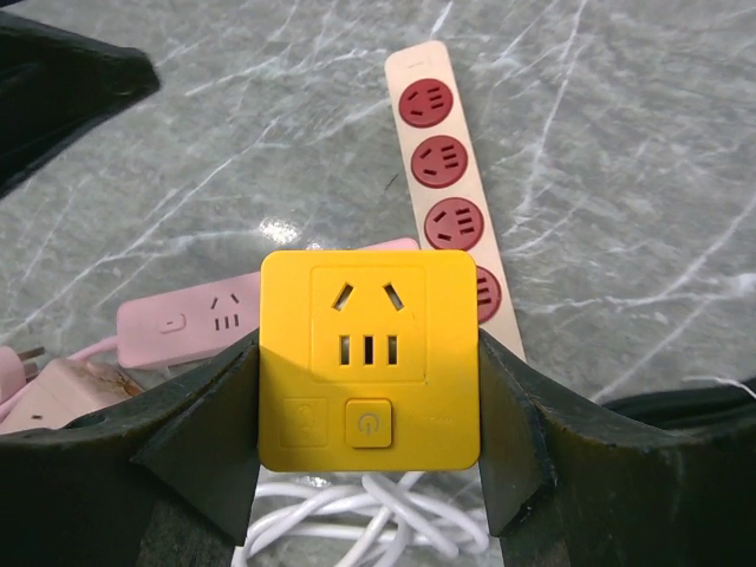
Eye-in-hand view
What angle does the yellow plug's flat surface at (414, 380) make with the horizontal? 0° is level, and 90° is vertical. 12 degrees.
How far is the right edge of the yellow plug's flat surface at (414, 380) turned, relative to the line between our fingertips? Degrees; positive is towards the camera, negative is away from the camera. -1
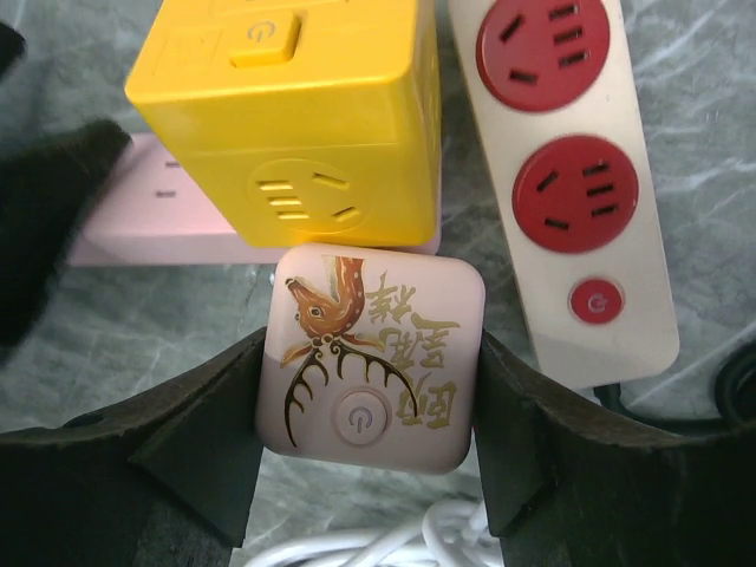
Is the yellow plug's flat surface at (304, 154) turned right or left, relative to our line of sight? Left.
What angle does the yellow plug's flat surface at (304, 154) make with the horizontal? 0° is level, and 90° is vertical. 45 degrees.
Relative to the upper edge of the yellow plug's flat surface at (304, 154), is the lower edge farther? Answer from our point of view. Yes.
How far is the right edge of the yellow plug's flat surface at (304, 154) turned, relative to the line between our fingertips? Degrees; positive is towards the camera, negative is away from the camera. 5
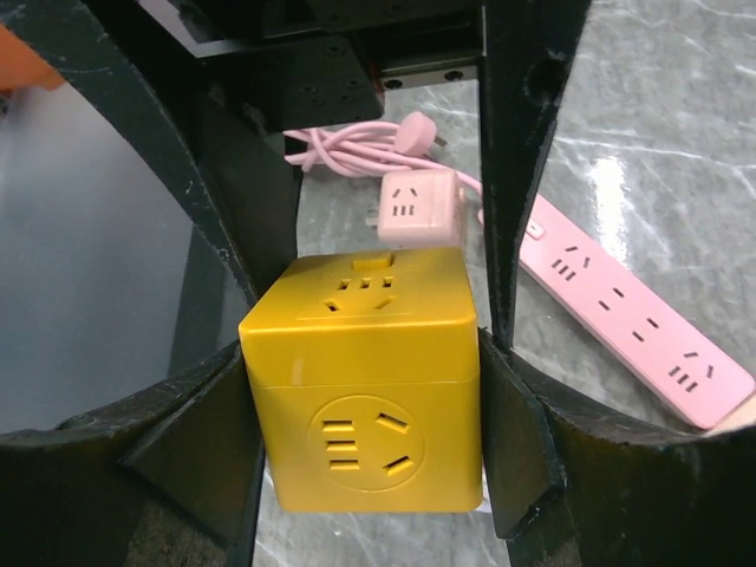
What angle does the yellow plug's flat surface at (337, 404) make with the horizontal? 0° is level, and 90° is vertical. 37 degrees.
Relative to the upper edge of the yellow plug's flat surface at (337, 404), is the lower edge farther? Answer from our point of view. Yes.
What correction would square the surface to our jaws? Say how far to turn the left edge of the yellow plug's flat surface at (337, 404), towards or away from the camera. Turn it towards the camera by 4 degrees.
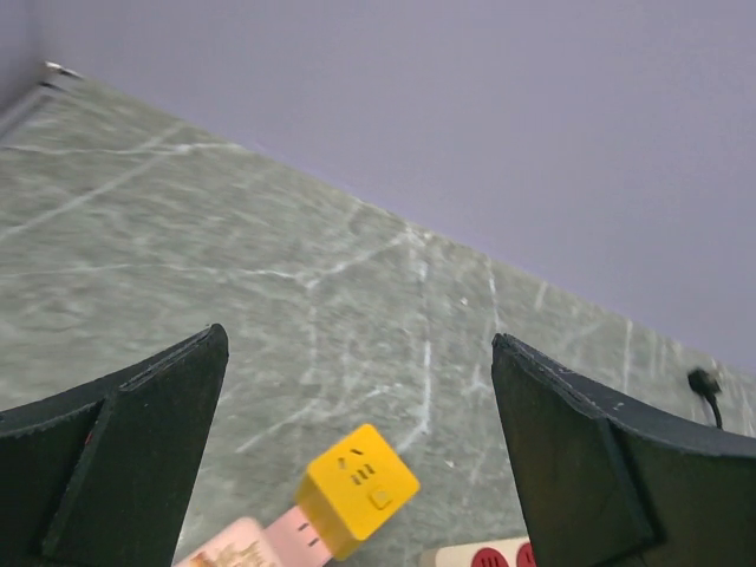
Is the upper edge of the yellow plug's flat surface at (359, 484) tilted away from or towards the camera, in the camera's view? Away.
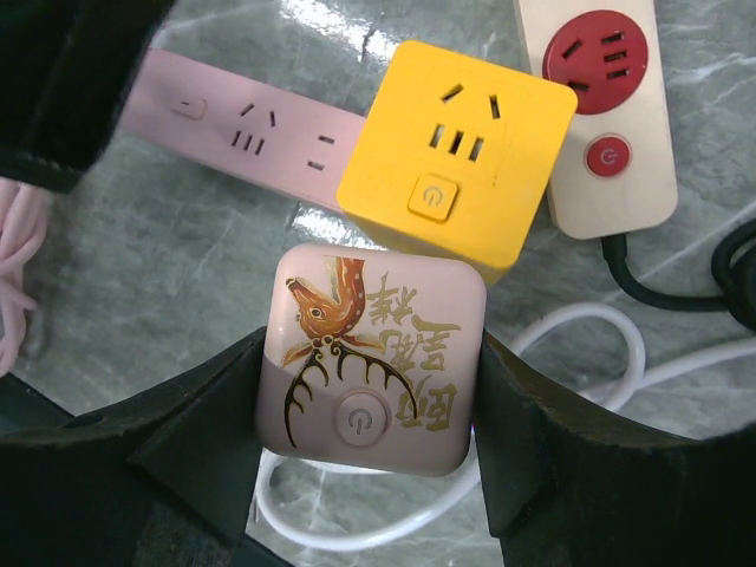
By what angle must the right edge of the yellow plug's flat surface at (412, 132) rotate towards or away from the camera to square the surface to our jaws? Turn it away from the camera by 9 degrees.
